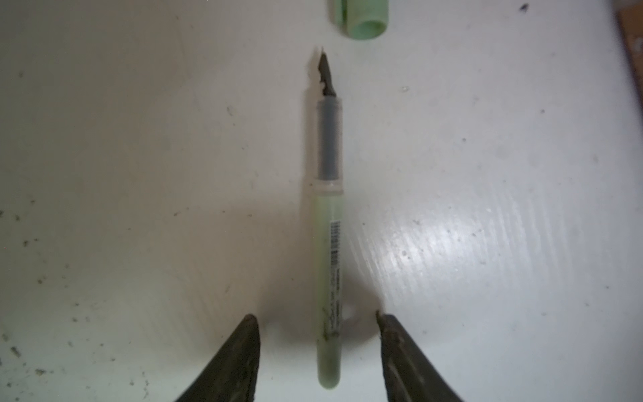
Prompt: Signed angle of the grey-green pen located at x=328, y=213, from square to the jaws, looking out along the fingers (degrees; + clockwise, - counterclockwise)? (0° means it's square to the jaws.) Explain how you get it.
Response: Ends: upper x=328, y=50; lower x=328, y=389
Axis, lower to upper (right, down, forward): (-0.01, -0.99, -0.15)
Fingers: (-0.01, -0.45, 0.89)
Result: 0

